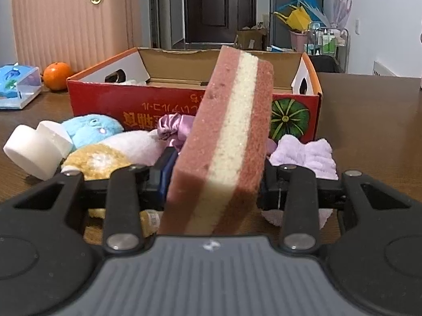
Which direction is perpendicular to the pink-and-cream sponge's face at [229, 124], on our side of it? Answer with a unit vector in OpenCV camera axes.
(0.23, -0.62, -0.75)

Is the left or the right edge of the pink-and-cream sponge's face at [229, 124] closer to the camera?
left

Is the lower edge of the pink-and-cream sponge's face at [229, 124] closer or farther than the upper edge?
closer

